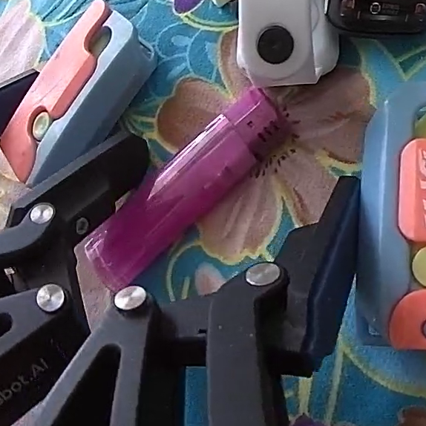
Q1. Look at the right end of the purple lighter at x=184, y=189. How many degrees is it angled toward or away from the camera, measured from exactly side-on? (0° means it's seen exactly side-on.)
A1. 16° toward

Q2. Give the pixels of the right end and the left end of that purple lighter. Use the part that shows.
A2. x=277, y=105 and x=97, y=275

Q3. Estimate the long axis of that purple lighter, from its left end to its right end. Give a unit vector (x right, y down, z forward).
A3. [0.72, -0.65, -0.24]

